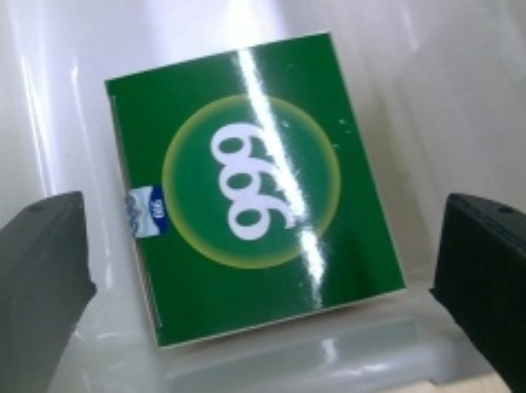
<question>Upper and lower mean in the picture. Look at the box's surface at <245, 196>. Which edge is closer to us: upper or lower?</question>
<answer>Lower</answer>
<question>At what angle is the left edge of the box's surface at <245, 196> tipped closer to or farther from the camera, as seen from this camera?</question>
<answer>0 deg</answer>
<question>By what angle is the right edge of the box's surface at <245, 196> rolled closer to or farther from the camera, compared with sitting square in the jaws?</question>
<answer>4 deg closer</answer>
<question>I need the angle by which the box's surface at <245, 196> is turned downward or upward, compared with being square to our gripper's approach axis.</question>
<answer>28 deg up</answer>
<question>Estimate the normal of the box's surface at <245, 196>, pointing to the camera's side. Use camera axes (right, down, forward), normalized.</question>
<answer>x=0.03, y=-0.17, z=-0.99</answer>
